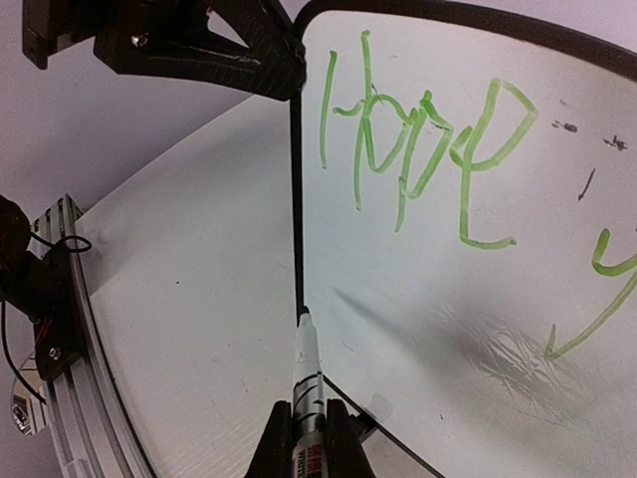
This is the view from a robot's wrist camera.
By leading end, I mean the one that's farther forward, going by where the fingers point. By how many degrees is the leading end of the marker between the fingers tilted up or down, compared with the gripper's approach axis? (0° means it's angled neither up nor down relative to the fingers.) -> Down by 2 degrees
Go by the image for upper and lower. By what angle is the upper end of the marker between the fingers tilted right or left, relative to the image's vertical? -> Left by 1 degree
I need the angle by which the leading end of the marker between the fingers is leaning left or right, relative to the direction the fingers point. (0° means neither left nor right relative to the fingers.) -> Left by 1 degree
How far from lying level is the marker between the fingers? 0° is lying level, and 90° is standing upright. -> 26 degrees
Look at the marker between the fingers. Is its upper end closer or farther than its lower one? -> Farther
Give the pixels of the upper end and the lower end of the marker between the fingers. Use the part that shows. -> (306, 313) and (310, 477)
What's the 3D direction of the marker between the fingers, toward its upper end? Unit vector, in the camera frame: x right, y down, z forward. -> [-0.04, -0.40, 0.91]
